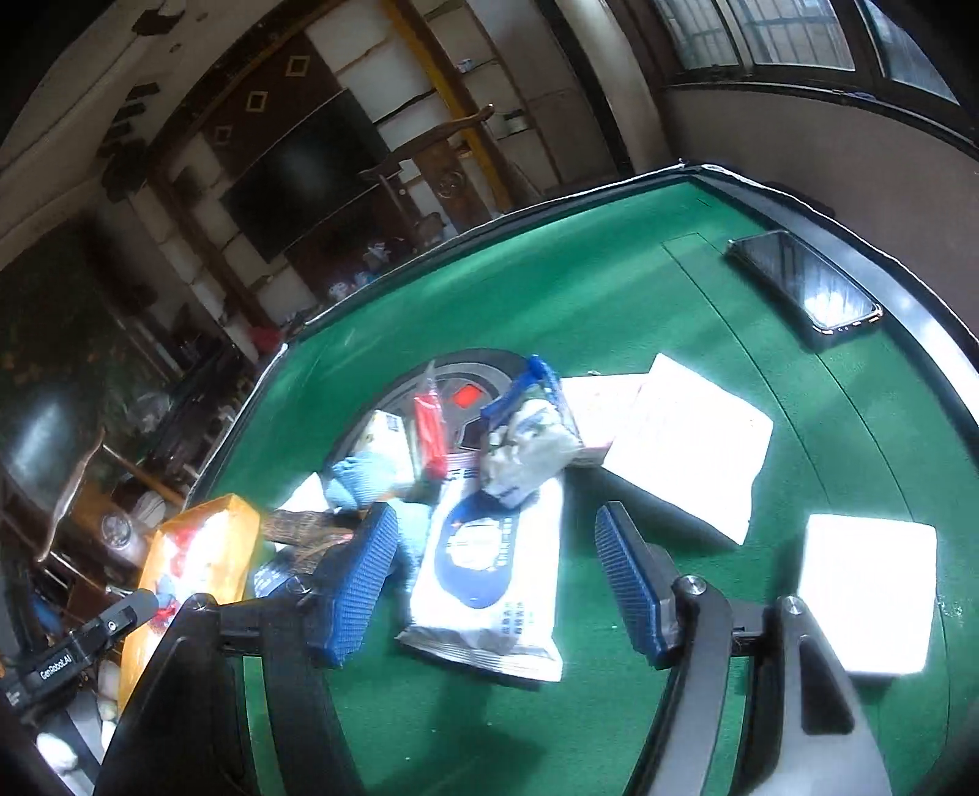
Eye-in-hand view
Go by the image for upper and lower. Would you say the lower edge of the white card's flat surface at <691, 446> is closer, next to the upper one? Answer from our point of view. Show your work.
Normal (right, down, forward): x=-0.05, y=-0.59, z=-0.81
Result: Yes.
